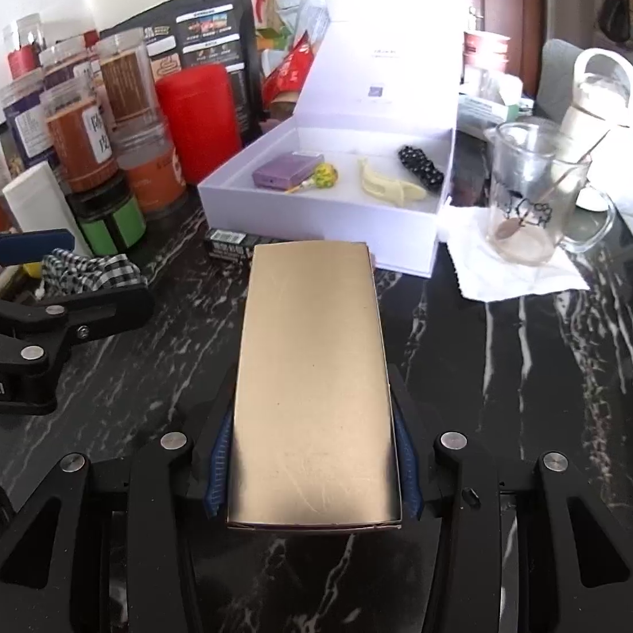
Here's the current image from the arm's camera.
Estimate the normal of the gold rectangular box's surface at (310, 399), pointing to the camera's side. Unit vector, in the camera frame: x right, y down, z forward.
(-0.02, -0.56, -0.83)
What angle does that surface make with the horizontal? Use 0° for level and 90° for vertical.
7°
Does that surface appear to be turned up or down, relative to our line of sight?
up
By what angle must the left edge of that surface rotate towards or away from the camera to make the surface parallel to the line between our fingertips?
turn it 2° towards the camera
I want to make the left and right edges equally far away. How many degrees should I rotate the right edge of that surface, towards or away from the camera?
turn it 2° away from the camera
